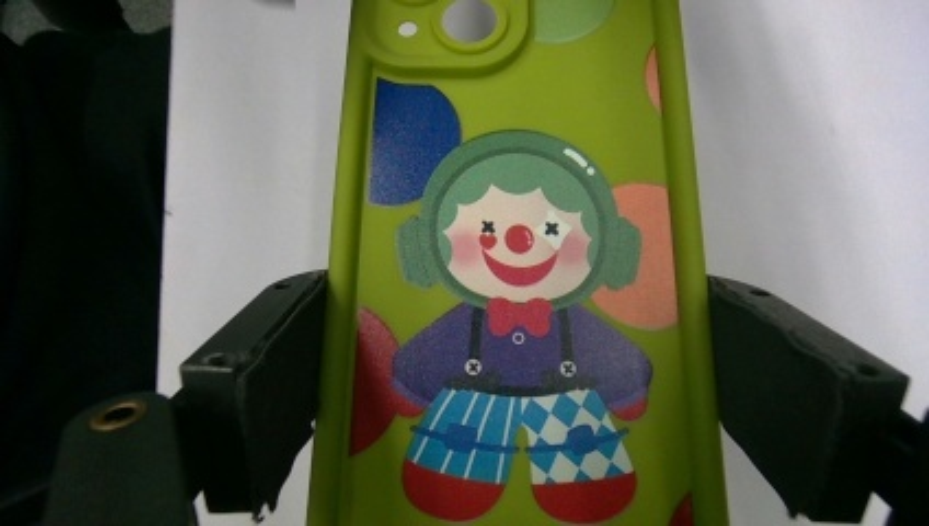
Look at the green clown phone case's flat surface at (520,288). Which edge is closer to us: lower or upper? the lower edge
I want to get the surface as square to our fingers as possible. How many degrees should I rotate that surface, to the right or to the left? turn it to the right by 1 deg
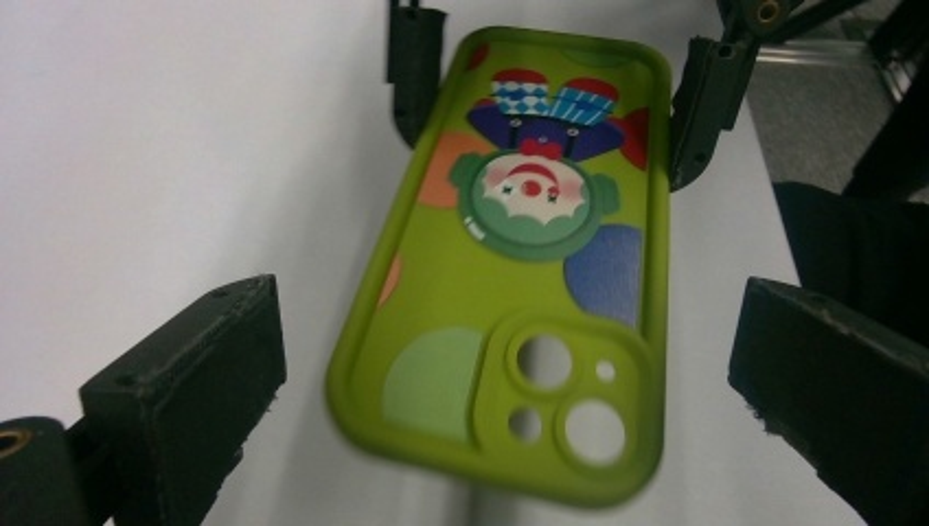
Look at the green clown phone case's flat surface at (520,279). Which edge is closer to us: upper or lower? the lower edge
